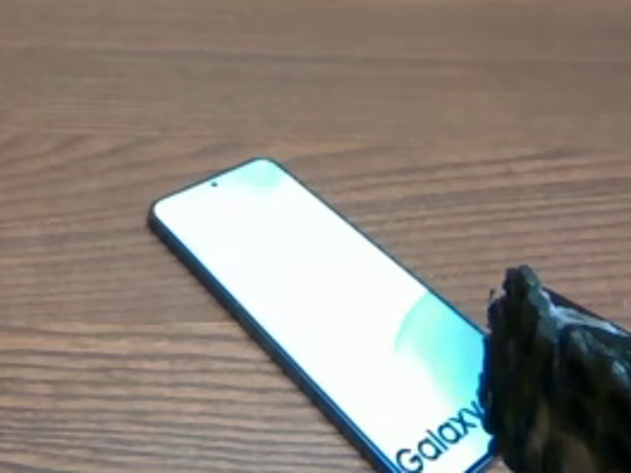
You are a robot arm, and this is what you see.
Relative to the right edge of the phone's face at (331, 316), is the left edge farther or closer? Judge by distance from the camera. closer
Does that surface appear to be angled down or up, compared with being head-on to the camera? up
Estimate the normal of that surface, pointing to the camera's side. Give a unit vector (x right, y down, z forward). [0.19, -0.70, -0.68]
